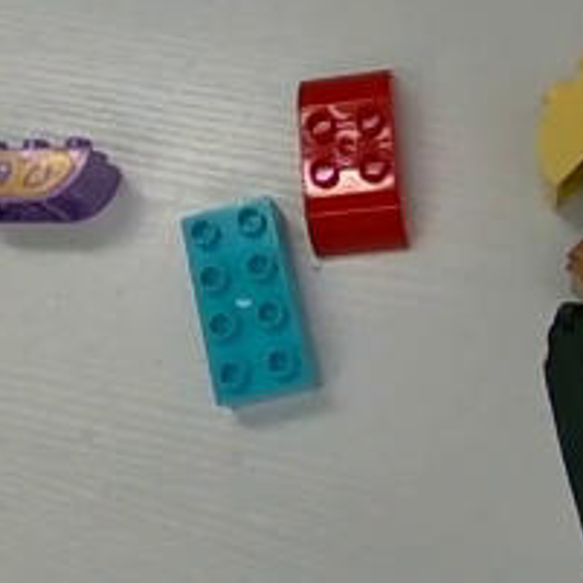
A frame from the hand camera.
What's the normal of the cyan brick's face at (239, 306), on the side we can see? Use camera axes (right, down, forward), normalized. x=-0.17, y=-0.18, z=-0.97
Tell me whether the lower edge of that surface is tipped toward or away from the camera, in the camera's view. toward
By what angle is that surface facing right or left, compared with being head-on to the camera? 12° left
